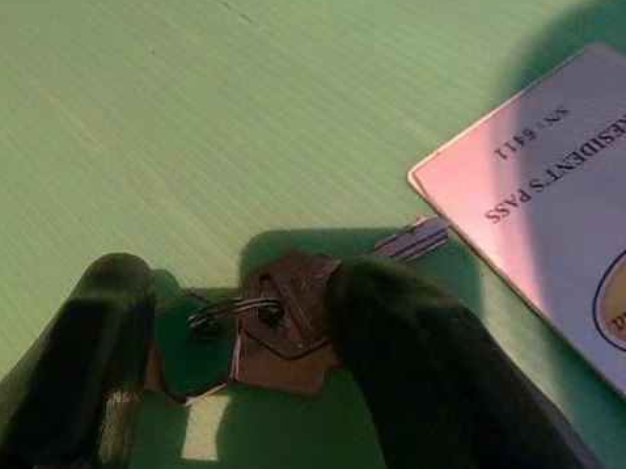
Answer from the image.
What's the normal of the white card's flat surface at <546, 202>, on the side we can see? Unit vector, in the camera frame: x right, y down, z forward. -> [-0.13, -0.42, -0.90]
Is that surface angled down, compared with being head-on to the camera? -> nope
